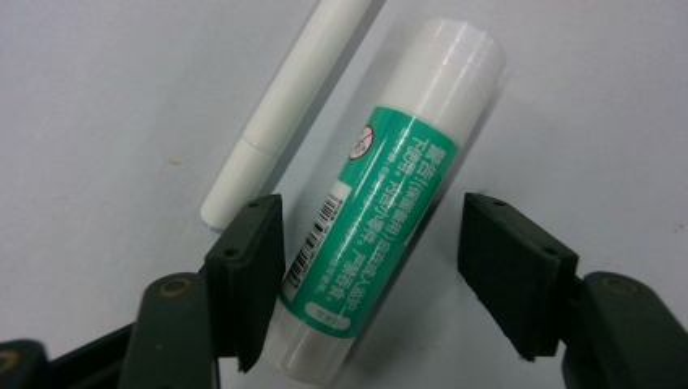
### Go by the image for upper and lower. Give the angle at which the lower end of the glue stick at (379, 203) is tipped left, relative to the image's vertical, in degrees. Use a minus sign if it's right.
27

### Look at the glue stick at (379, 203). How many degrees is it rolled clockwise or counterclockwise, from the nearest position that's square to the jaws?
27° clockwise

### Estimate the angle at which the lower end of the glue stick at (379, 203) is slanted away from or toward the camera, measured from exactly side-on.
2° away from the camera

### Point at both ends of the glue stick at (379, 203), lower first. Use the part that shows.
(290, 376) and (469, 25)

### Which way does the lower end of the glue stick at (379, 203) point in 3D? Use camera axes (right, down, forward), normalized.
[-0.45, 0.89, 0.05]

